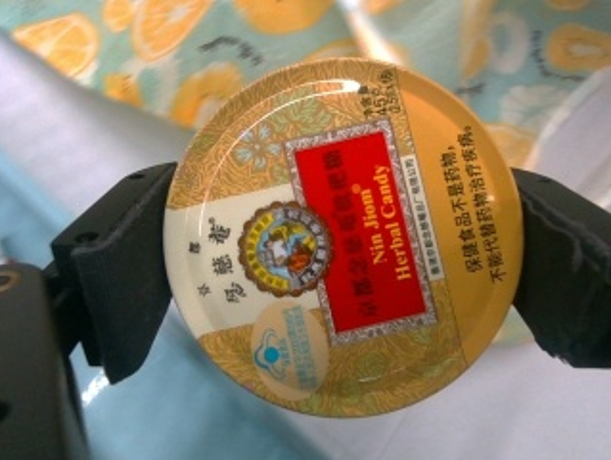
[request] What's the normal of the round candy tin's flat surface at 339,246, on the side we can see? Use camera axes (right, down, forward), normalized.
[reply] [-0.01, -0.04, -1.00]
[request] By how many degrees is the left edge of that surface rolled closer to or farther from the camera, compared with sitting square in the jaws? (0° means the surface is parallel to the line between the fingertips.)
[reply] 0°
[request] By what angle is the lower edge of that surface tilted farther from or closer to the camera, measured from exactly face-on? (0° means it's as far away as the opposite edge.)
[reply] 0°
